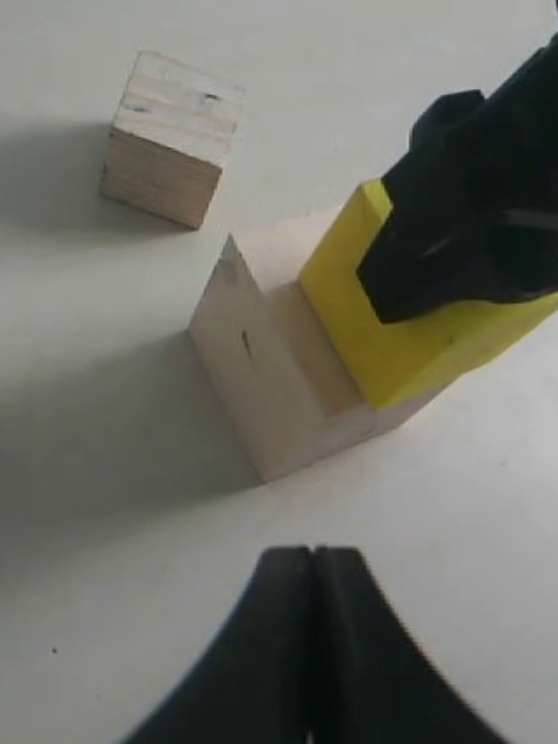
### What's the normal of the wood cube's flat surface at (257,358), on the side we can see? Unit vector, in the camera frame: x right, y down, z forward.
[-0.86, 0.29, -0.42]

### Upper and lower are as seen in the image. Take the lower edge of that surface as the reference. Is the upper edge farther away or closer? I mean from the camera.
closer

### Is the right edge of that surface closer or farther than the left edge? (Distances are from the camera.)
closer

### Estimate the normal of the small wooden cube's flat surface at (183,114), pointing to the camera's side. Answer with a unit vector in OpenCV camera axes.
[0.29, -0.41, -0.86]

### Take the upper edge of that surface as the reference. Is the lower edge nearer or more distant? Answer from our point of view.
nearer

